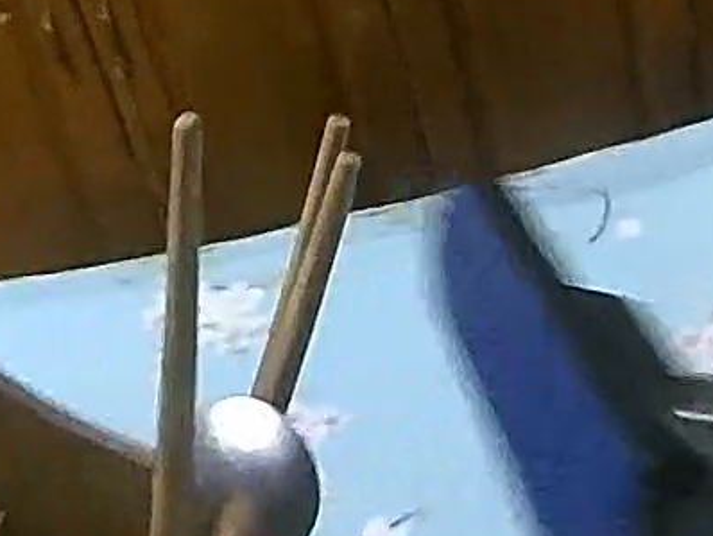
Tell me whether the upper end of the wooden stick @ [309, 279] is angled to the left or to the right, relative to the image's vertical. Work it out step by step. Ends: upper [350, 150]; lower [265, 406]
Result: right
